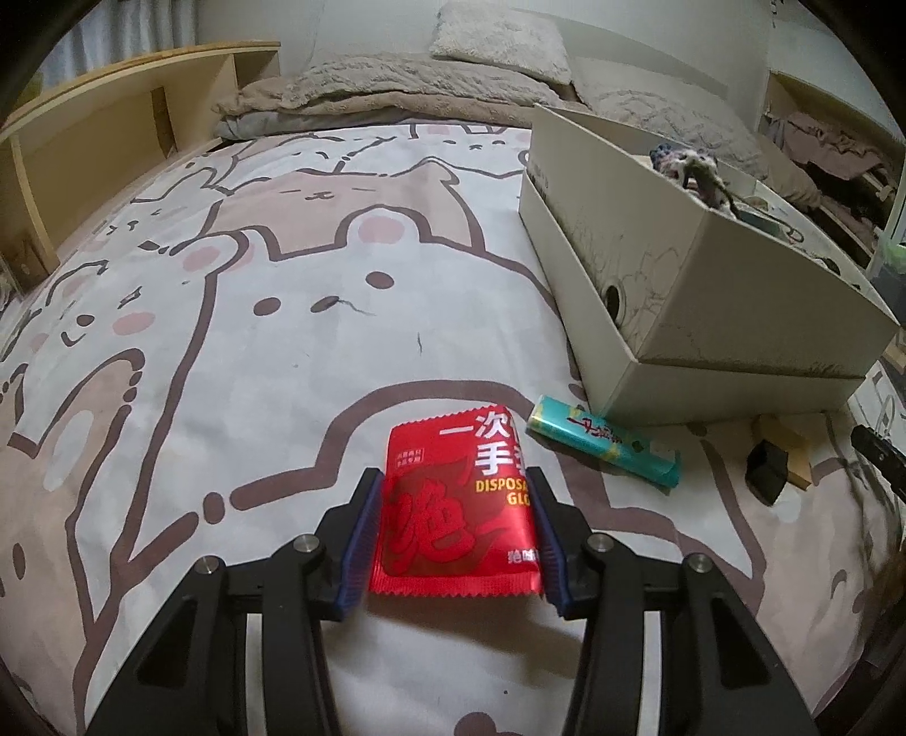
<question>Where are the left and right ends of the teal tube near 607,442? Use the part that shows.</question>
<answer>532,409 and 681,475</answer>
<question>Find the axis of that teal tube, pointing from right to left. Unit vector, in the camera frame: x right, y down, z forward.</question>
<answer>x=-0.87, y=-0.37, z=0.32</answer>
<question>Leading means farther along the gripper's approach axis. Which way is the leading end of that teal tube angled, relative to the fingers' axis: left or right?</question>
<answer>left</answer>
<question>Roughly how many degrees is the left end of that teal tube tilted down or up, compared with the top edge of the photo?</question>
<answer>up by 24°</answer>
